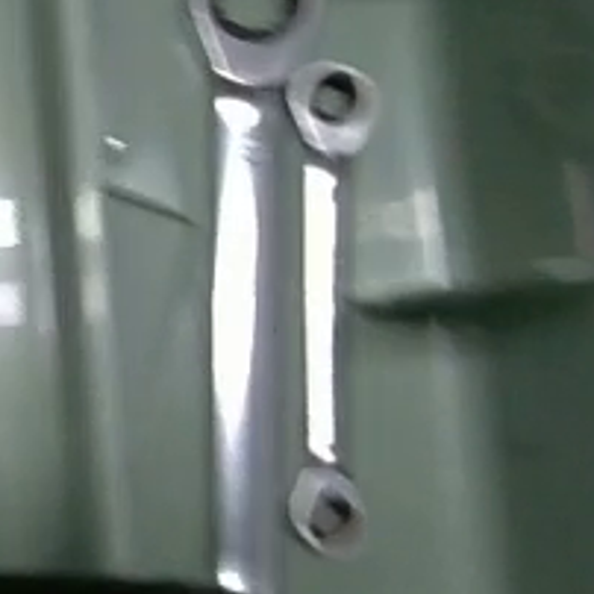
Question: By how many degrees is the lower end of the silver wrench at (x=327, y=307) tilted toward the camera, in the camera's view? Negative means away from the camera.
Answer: 2

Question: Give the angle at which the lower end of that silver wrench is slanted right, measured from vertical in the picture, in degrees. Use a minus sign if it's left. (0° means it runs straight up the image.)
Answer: -1

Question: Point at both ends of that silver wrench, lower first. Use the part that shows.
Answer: (x=322, y=556) and (x=330, y=62)

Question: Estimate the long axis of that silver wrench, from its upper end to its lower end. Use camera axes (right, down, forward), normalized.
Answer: (-0.02, 1.00, -0.03)

